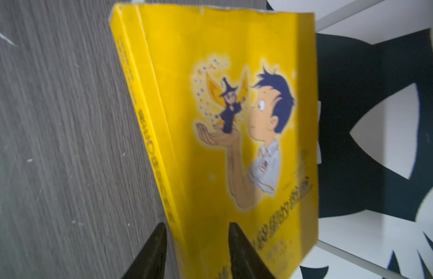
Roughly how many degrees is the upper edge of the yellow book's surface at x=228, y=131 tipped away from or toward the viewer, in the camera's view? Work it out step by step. Normal (right, down, forward): (0.59, 0.08, -0.80)
Result: Toward by 3°.
